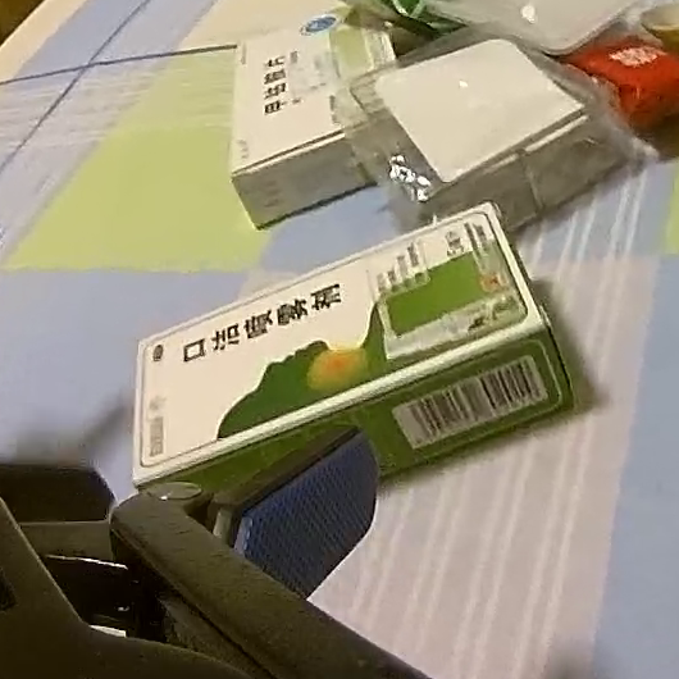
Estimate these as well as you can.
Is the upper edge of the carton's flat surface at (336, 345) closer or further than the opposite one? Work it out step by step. Normal (right, down, forward): [-0.38, -0.67, -0.63]
Result: further
